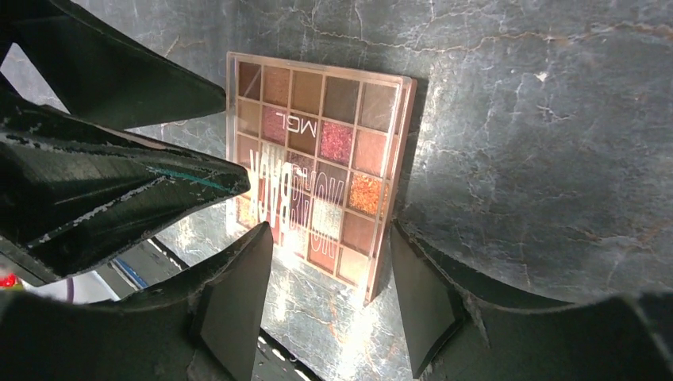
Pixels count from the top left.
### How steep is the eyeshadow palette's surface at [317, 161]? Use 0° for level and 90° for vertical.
1 degree

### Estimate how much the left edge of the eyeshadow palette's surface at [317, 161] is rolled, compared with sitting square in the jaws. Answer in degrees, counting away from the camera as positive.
35

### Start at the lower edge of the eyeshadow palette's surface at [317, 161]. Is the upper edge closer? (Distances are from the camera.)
yes

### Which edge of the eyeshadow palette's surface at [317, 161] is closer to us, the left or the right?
right

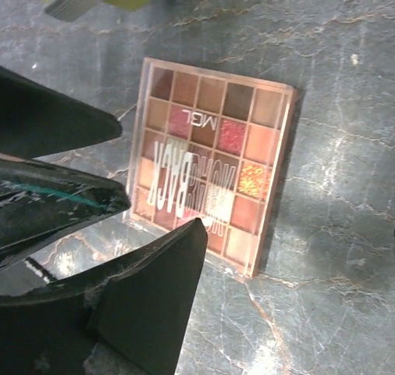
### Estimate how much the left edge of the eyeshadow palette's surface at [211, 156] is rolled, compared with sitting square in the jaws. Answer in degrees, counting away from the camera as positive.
27

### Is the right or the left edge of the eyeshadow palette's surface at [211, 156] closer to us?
right

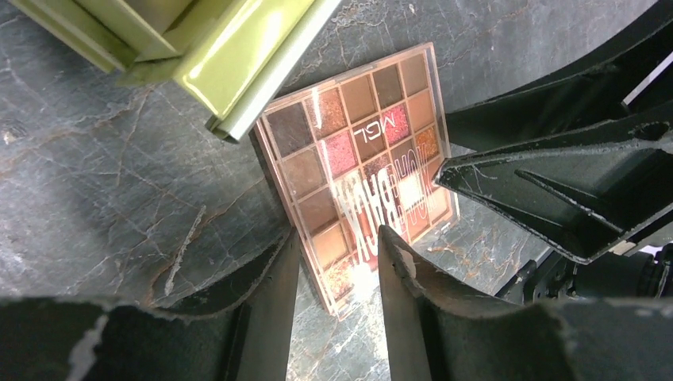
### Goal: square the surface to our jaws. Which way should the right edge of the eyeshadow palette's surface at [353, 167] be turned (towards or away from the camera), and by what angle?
turn it 36 degrees towards the camera

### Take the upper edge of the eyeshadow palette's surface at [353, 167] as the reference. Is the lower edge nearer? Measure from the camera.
no

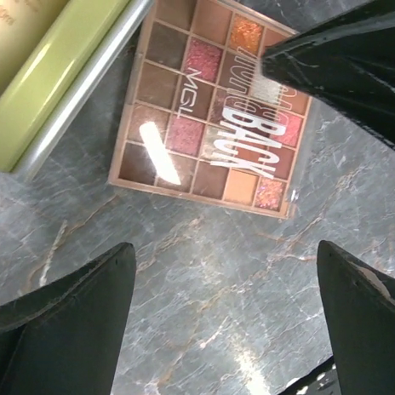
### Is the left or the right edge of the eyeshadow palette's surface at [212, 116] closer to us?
left

